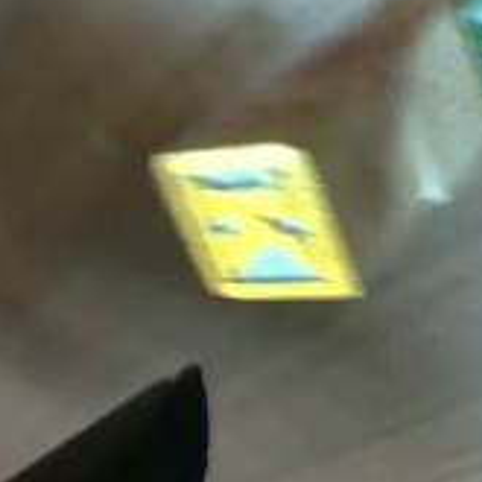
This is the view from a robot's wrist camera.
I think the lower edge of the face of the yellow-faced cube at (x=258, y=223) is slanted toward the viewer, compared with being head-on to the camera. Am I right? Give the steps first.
Normal (right, down, forward): (-0.55, 0.54, -0.63)
Result: No
